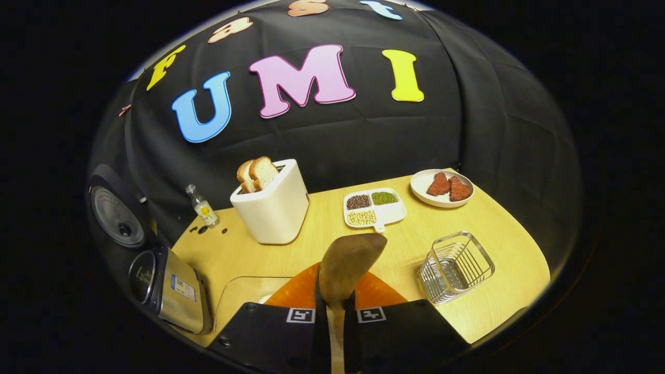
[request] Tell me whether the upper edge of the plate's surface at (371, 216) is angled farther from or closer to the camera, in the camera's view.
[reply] Farther.
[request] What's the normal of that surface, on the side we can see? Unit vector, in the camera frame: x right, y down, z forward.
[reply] x=-0.22, y=-0.85, z=-0.48
